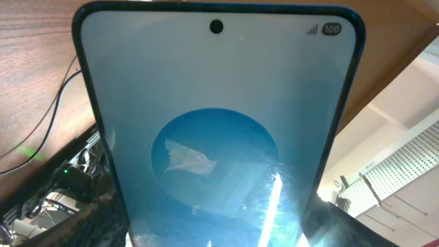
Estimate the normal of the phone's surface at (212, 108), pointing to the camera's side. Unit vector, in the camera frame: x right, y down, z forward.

x=-0.02, y=0.43, z=-0.90

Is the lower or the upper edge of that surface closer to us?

upper

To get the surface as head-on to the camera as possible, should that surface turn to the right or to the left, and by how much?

turn it right by 3 degrees

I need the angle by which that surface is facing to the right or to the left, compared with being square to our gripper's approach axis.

left by 1 degree

